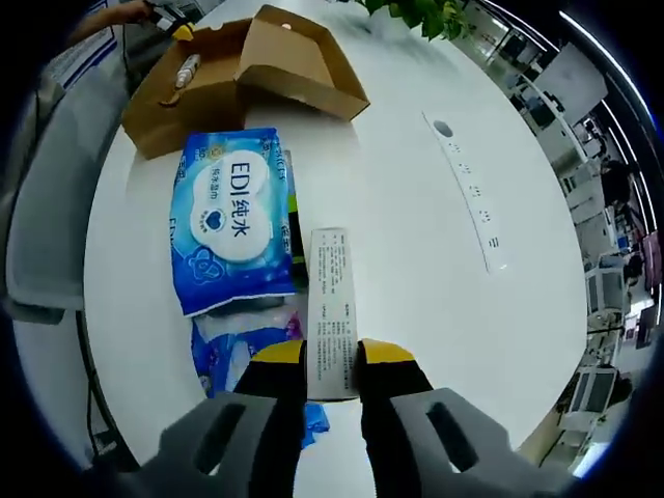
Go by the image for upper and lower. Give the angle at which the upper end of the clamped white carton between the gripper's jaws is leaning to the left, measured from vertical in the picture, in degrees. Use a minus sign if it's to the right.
0

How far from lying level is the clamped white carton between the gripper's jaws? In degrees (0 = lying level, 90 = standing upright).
23°

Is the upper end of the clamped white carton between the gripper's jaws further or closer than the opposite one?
Further

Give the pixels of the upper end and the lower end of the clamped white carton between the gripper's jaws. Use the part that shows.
(331, 228) and (330, 402)

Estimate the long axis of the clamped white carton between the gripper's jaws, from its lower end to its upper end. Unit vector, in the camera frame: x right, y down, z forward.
x=0.00, y=-0.79, z=0.61

